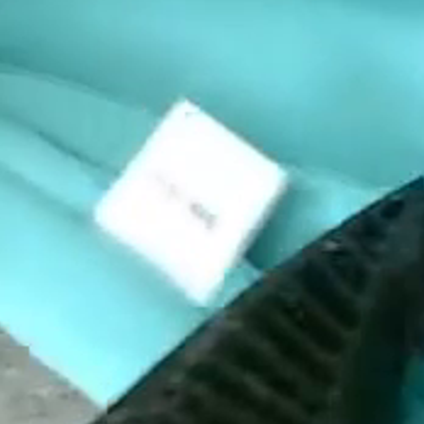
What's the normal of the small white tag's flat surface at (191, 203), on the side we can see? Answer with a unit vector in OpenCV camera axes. [-0.21, 0.03, -0.98]
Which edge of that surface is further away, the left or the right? left
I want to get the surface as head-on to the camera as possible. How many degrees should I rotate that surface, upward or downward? turn it 1 degree up
